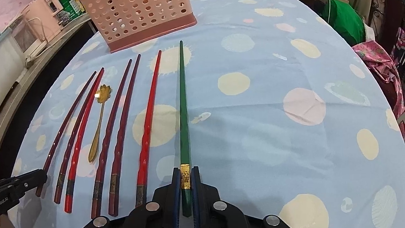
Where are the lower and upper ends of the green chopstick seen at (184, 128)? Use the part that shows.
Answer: (187, 217) and (181, 40)
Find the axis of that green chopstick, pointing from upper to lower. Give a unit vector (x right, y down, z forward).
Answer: x=0.09, y=0.75, z=-0.65
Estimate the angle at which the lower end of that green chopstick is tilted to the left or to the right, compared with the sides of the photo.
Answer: 2 deg right.
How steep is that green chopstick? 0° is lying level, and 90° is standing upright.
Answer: 4 deg.
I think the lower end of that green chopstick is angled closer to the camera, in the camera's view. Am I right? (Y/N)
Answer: Y
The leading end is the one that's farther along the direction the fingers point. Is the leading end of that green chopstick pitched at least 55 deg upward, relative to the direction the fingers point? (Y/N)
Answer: N
